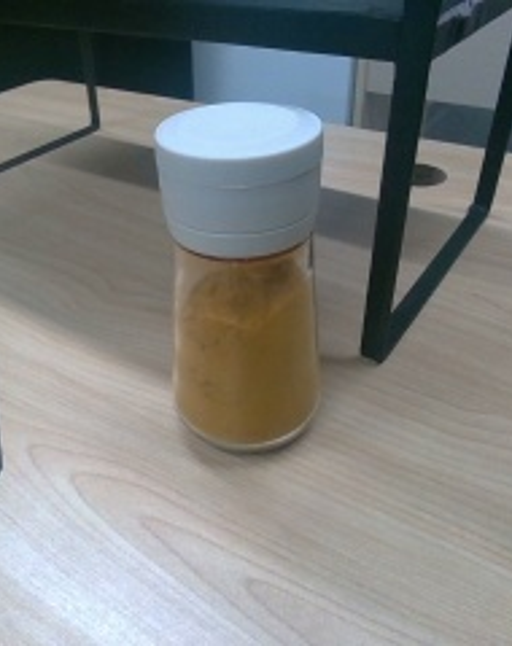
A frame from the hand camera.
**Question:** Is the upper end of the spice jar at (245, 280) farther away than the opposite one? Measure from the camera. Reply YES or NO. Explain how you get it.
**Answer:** Ends: upper (239, 103); lower (251, 450)
Axis, lower to upper (right, down, forward): (-0.02, -0.80, -0.60)
Result: NO

